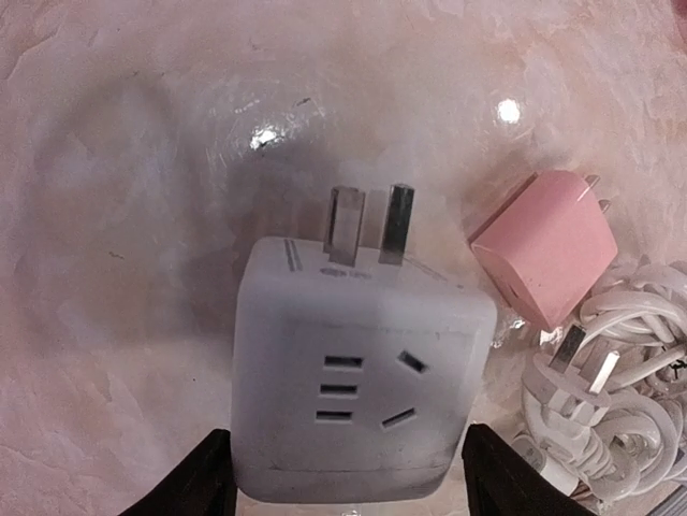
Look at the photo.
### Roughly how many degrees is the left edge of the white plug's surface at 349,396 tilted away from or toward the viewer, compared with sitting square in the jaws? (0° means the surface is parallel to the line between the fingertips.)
Toward the viewer by 10 deg

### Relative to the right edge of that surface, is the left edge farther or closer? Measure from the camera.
Closer

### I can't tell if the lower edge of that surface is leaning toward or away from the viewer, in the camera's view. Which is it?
Away from the viewer

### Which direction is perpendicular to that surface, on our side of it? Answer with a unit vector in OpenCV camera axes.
(0.17, 0.18, -0.97)

